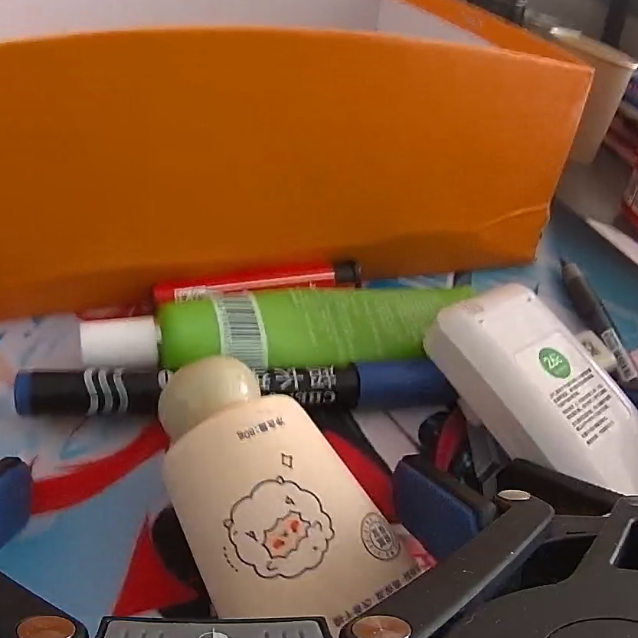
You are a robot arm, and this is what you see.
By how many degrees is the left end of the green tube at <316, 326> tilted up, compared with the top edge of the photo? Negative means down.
-3

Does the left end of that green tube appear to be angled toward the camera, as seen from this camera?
yep

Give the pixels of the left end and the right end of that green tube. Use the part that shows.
<157, 335> and <475, 316>

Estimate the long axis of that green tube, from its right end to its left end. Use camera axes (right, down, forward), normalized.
(-0.94, 0.05, -0.35)

